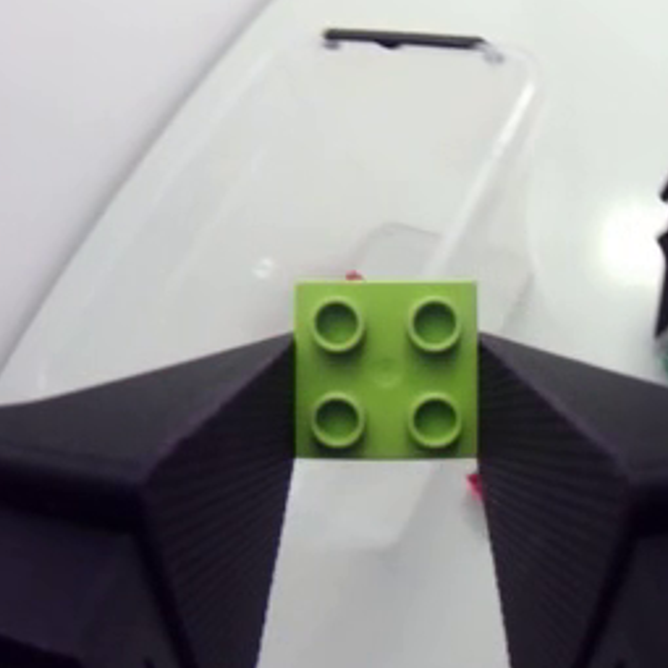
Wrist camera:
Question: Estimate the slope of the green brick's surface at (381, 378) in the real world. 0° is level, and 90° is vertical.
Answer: 27 deg.

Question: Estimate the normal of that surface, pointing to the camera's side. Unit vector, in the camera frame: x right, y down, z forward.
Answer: x=-0.09, y=-0.09, z=-0.99

